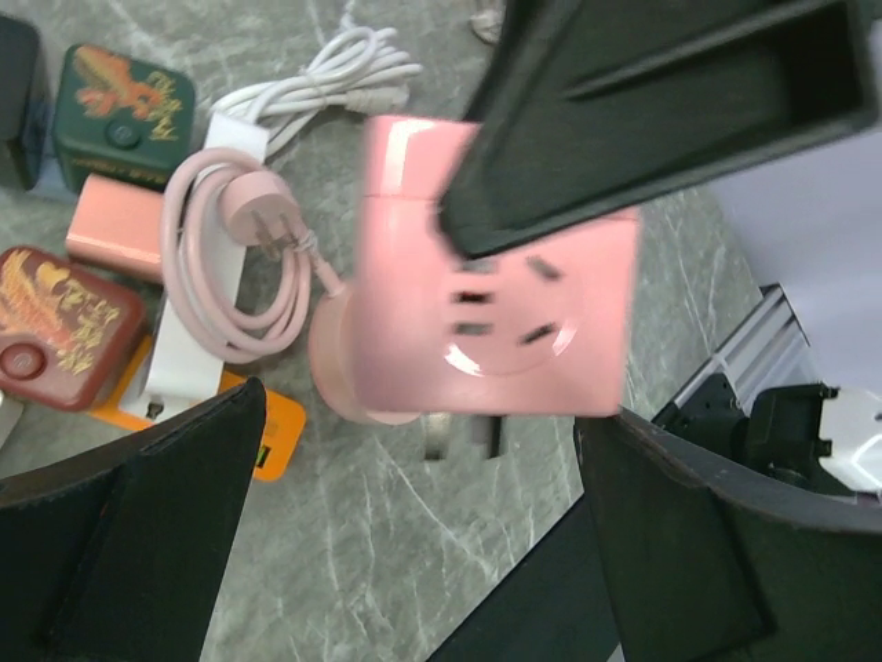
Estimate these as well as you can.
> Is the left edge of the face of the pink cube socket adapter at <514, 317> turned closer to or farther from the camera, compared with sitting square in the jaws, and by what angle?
7 degrees closer
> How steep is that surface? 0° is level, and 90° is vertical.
31 degrees
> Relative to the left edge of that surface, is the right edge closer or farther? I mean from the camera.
farther
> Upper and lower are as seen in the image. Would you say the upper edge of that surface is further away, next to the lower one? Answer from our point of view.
no
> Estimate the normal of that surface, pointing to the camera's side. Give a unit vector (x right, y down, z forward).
(0.12, 0.19, -0.97)
